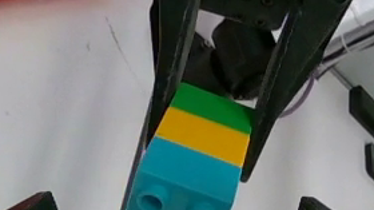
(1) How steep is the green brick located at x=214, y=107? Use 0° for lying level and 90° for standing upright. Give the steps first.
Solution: Ends: right x=254, y=122; left x=175, y=93
Axis, left to right (right, down, forward): (0.93, 0.34, -0.11)
Up: (0.69, -0.40, -0.60)
Result: 35 degrees.
